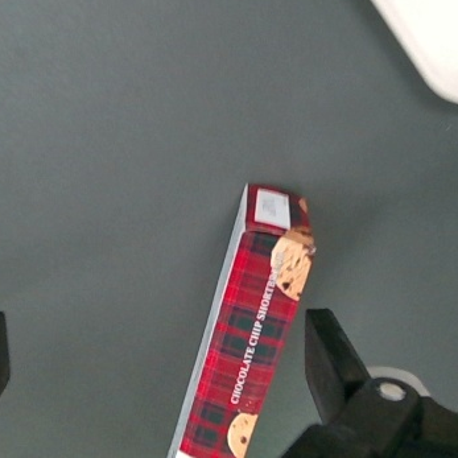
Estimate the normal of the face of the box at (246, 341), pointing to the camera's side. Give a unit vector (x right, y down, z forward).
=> (-0.02, 0.34, -0.94)
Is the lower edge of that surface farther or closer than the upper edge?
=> farther
